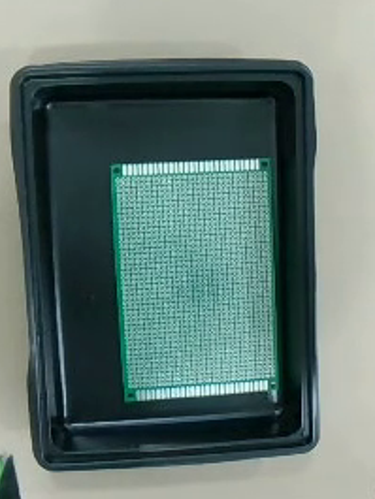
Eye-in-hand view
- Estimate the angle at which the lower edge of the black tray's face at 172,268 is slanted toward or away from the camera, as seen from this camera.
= away by 6°
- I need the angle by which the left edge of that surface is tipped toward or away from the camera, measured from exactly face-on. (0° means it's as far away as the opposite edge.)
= toward by 4°
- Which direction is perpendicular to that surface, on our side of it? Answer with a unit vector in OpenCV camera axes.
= x=0.10, y=0.08, z=-0.99
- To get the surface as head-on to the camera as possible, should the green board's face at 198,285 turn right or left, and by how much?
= turn it left by 7°
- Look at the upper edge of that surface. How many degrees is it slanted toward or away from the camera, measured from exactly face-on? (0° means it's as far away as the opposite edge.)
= toward by 8°
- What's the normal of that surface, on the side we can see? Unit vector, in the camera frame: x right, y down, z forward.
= x=0.10, y=0.08, z=-0.99
